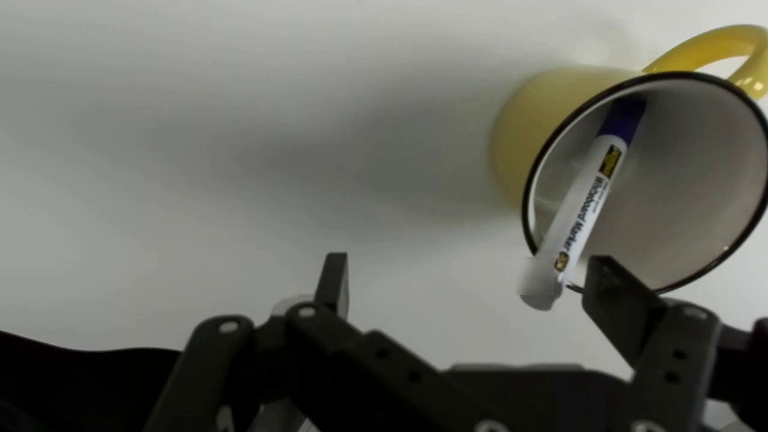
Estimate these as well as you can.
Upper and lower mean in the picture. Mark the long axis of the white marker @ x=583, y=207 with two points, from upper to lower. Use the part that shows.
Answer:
x=636, y=98 and x=534, y=307
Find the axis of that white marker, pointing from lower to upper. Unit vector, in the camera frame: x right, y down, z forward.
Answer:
(0.52, -0.80, 0.29)
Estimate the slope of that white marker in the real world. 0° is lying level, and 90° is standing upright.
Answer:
37°
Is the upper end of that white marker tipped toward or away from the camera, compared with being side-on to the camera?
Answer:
away
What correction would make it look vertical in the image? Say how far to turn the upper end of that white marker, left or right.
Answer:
turn it left by 26°
